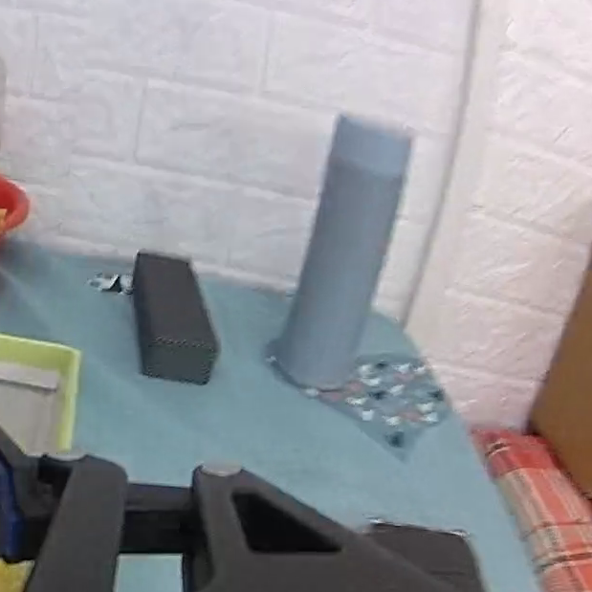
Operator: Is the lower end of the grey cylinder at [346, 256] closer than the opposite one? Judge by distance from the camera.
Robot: no
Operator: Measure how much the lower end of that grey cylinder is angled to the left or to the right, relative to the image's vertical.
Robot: 16 degrees left
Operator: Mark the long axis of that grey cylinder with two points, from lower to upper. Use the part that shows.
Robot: [302, 385] and [380, 123]
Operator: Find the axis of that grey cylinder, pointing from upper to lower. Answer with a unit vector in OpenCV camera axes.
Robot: (-0.30, 0.90, 0.33)
